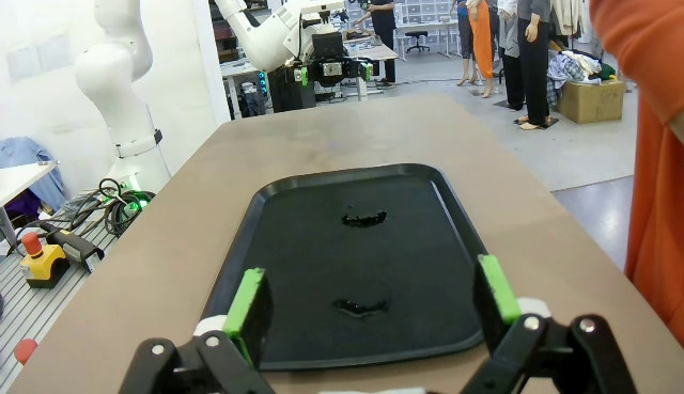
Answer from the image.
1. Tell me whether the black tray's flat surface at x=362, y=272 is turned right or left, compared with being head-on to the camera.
Left.
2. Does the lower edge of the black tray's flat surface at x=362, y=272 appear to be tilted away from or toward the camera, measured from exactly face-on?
Toward.
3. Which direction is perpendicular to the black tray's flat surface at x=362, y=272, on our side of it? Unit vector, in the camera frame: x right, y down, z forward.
(-0.16, -0.87, -0.46)
